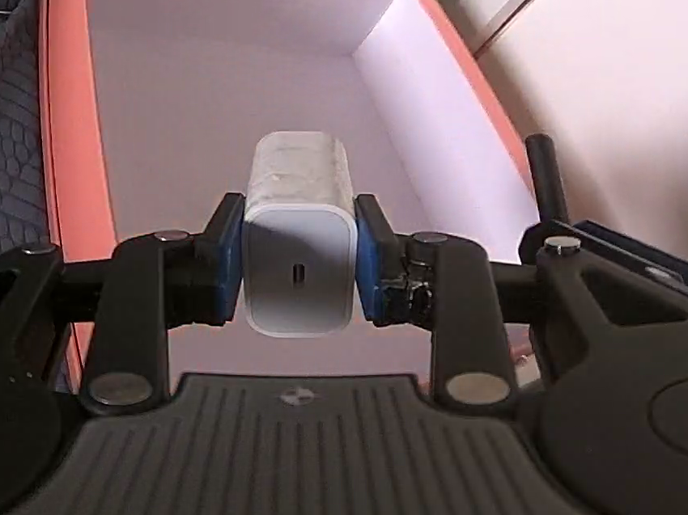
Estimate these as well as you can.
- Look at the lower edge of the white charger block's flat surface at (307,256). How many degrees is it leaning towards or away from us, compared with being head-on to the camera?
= 32 degrees away from us
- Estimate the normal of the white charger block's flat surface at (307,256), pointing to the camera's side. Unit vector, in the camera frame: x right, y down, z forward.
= [0.04, 0.53, -0.85]
